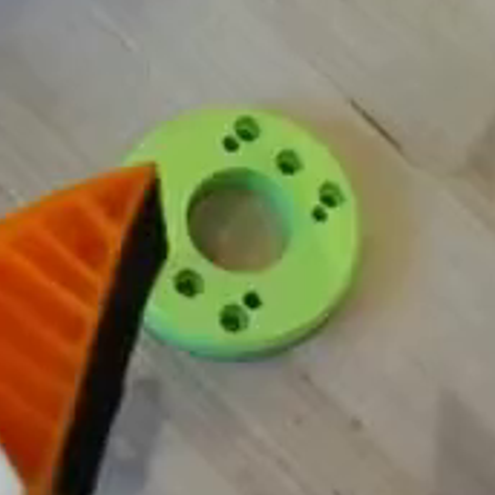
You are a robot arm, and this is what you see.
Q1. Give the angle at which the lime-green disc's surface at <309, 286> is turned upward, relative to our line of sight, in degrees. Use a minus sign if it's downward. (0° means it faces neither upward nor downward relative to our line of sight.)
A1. 16

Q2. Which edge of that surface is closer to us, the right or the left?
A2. Left

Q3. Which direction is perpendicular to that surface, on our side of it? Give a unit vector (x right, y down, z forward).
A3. (0.18, -0.29, -0.94)

